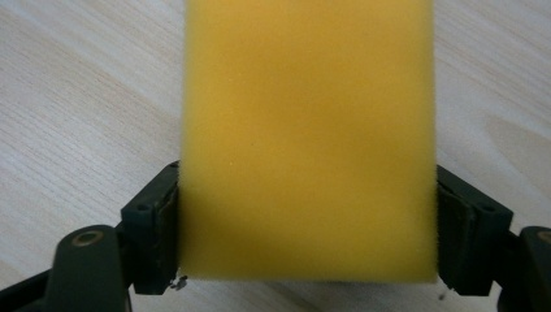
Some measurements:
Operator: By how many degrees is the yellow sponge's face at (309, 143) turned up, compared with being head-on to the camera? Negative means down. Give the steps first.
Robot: Normal (right, down, forward): x=0.00, y=-0.04, z=-1.00
Result: 5
